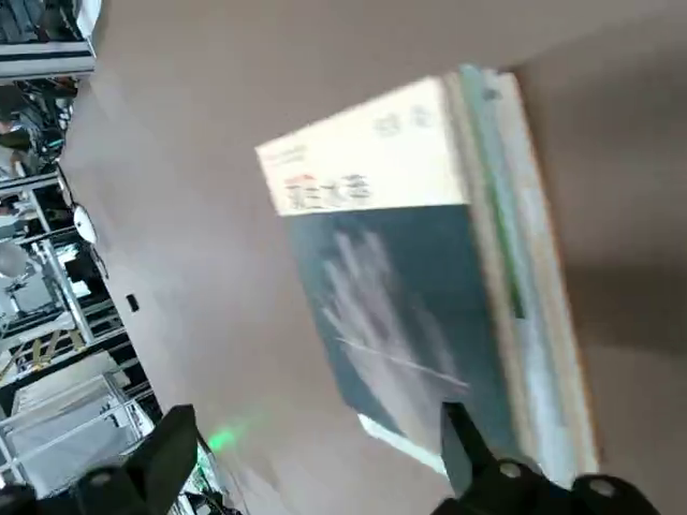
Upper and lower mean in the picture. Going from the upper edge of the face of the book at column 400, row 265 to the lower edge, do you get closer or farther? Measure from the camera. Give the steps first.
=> Normal (right, down, forward): (-0.77, 0.38, -0.51)
Result: Farther
